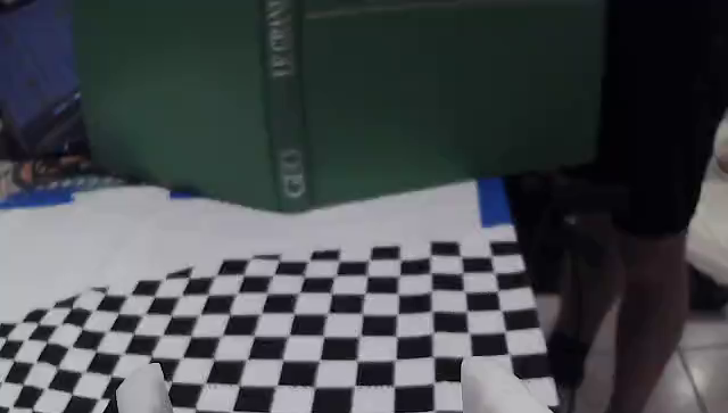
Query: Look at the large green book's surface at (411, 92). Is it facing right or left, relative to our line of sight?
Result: Right.
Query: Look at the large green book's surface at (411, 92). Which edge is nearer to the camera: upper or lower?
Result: Upper.
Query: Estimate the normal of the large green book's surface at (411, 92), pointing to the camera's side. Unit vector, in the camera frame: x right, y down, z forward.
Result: (0.28, 0.44, -0.85)
